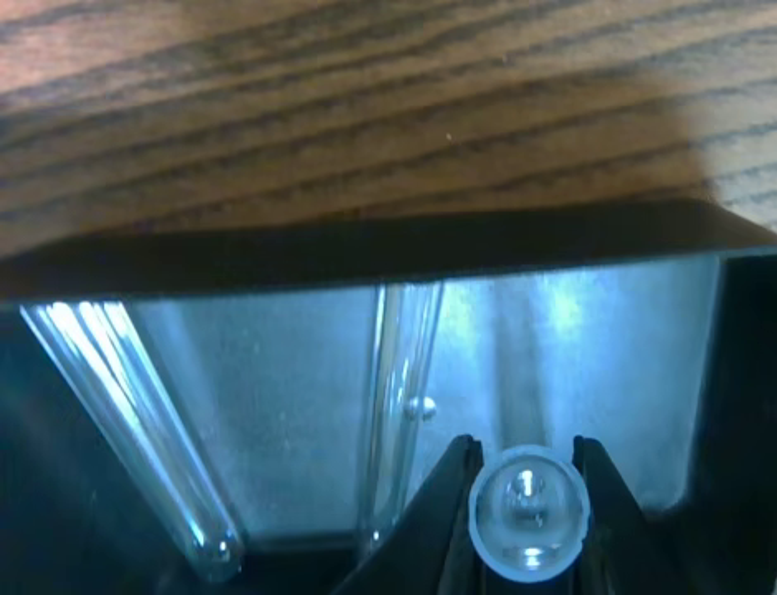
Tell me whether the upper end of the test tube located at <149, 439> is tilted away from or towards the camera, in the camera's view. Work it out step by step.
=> Ends: upper <65, 293>; lower <229, 578>
Axis, lower to upper (right, down, forward): (-0.17, -0.86, -0.48)
Result: Towards
